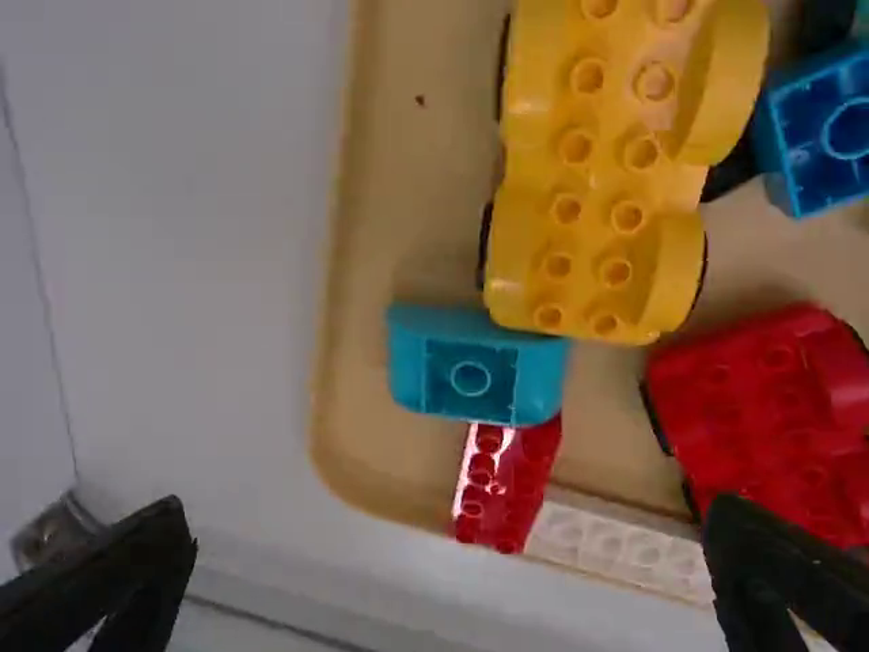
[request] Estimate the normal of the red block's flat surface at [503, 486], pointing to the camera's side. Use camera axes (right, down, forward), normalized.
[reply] x=-0.17, y=0.42, z=-0.89
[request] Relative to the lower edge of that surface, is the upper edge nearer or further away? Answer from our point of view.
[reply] Nearer
